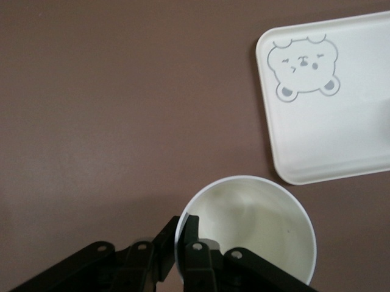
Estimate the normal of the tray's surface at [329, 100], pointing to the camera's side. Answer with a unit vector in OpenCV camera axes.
(0.01, -0.05, -1.00)
